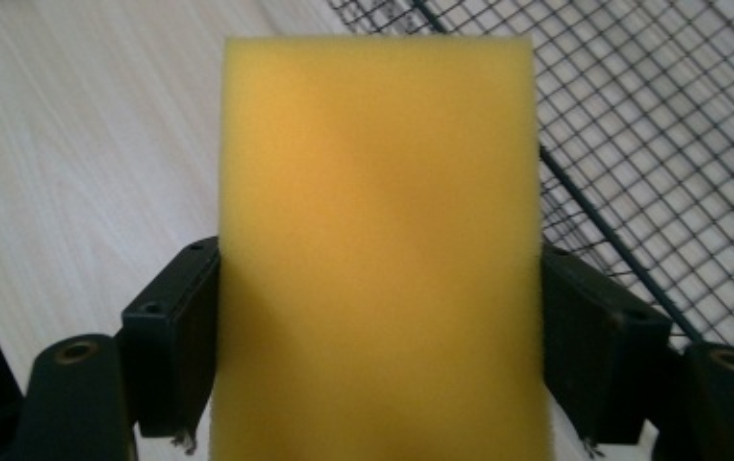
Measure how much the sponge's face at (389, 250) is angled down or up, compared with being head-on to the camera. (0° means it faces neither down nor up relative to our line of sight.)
up by 2 deg
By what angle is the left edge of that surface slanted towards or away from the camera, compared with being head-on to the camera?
towards the camera by 8 deg
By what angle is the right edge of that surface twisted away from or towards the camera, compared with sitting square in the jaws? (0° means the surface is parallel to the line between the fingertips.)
towards the camera by 1 deg
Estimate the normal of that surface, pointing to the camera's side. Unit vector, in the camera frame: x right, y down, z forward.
(0.08, -0.08, -0.99)
